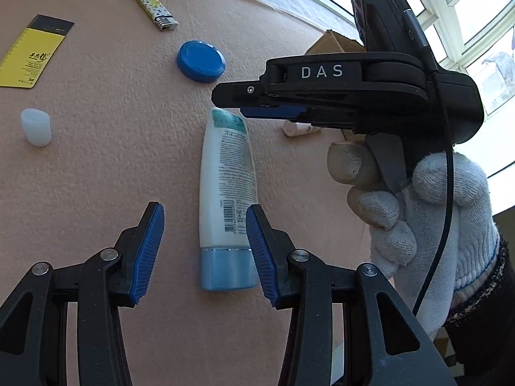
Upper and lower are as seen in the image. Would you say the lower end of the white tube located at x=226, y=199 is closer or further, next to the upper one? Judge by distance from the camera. closer
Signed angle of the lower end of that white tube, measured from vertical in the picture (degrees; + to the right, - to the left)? -2
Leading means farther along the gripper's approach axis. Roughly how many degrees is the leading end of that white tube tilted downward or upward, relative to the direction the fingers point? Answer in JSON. {"direction": "up", "degrees": 46}
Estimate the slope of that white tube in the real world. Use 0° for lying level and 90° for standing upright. 1°
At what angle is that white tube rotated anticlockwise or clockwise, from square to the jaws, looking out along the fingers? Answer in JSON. {"direction": "clockwise", "degrees": 5}
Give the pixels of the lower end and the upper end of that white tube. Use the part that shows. x=221, y=290 and x=228, y=107
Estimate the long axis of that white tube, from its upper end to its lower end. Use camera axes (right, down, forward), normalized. (0.02, 0.95, -0.30)
